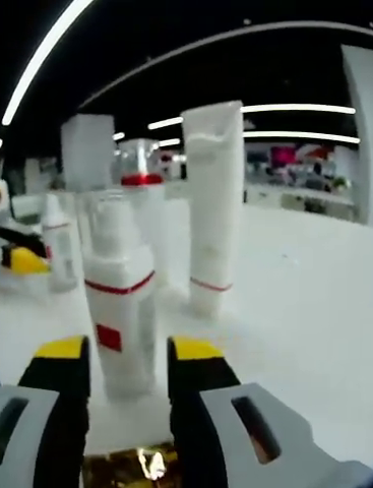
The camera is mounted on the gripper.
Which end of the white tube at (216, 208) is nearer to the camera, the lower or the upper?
Upper
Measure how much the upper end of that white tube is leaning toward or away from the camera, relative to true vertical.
Away by 2 degrees
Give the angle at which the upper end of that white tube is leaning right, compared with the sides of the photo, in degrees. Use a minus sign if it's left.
1
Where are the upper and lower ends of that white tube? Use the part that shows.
(210, 101) and (207, 316)
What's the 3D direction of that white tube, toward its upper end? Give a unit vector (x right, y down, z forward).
(0.02, -0.96, -0.27)
